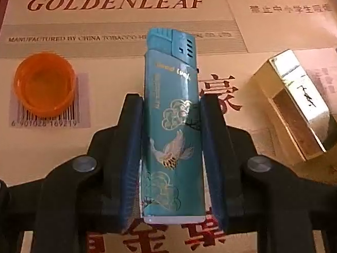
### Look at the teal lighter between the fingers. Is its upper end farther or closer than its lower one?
farther

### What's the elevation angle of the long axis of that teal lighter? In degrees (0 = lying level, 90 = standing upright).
6 deg

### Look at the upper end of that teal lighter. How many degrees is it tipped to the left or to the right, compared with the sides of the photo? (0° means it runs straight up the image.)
0 deg

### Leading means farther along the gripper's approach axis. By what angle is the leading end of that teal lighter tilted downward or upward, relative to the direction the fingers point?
42 deg up

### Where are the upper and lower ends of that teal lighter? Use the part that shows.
(171, 27) and (173, 223)

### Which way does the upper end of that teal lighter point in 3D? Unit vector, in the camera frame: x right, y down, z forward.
x=0.00, y=-0.97, z=0.24

